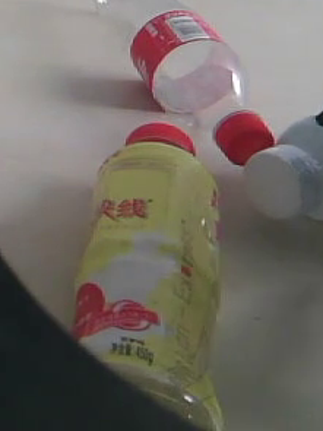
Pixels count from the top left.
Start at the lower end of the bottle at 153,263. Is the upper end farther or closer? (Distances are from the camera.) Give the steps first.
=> Ends: upper 163,123; lower 142,417
Axis, lower to upper (right, down, forward): x=0.06, y=-0.63, z=0.77
Result: farther
